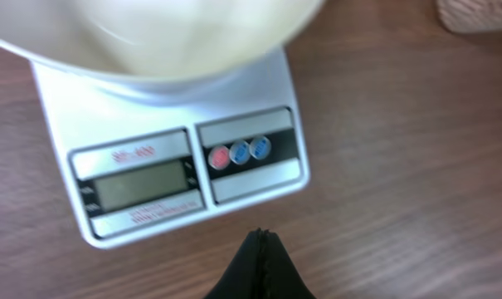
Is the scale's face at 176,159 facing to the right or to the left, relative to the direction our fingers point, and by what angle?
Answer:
Right by 20 degrees.
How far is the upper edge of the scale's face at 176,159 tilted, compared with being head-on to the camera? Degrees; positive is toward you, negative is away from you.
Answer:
5
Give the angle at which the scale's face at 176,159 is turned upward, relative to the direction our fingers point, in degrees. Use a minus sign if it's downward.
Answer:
23
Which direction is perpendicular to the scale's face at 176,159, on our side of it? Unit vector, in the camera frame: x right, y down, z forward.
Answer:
[0.26, 0.06, -0.96]
